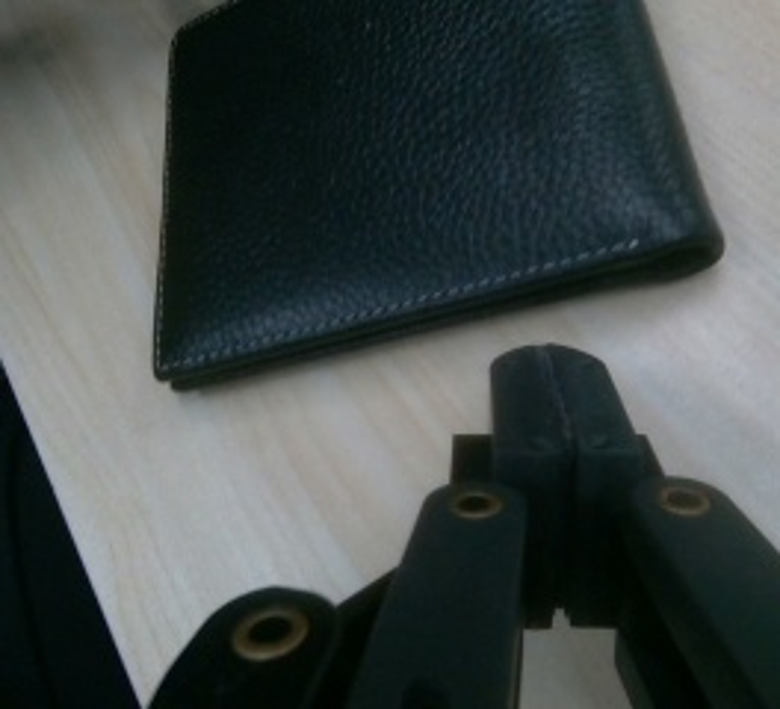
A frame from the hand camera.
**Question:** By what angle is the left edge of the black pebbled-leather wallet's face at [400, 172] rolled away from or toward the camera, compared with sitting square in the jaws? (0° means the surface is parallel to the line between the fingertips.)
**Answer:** 15° away

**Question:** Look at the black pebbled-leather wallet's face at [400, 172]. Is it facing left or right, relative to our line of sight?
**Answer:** left

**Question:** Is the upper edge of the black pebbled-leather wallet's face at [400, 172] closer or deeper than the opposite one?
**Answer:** deeper

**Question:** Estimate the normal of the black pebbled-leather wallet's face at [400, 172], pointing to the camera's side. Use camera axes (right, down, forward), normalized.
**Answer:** x=-0.38, y=-0.29, z=-0.88

